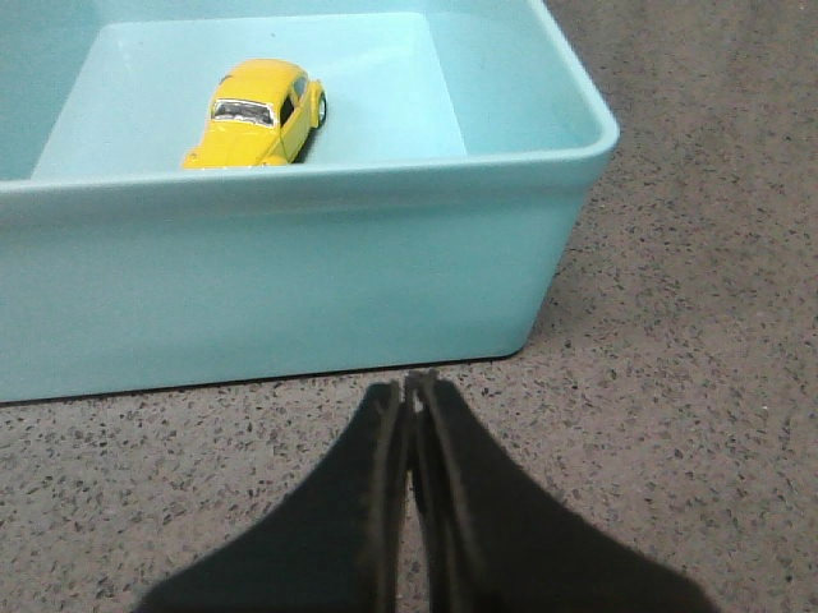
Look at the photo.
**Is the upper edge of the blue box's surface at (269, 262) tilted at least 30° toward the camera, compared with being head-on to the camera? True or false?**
True

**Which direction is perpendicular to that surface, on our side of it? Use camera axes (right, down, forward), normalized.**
(0.11, 0.80, -0.59)

